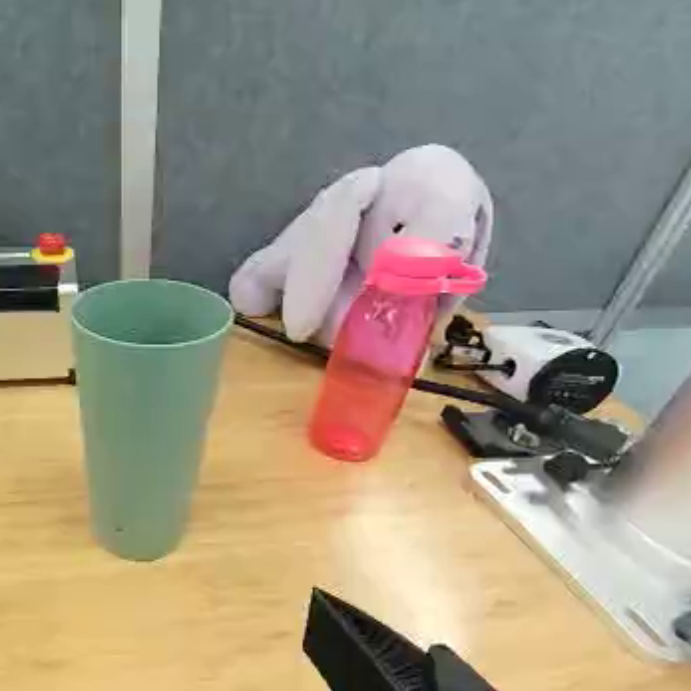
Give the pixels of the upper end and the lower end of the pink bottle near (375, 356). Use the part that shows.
(427, 239) and (331, 456)
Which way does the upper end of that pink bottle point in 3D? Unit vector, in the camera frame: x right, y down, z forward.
x=0.29, y=-0.90, z=-0.32
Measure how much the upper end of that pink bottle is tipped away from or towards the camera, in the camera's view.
20° towards
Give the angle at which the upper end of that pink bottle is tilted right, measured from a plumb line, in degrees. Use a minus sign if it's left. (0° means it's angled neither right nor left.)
2
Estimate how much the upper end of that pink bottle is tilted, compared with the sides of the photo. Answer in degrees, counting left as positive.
-24
